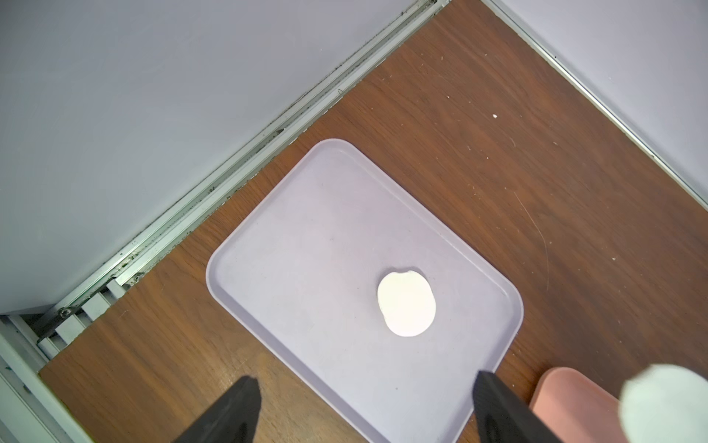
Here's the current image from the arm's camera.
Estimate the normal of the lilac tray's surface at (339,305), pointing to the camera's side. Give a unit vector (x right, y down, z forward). [0.12, -0.27, -0.96]
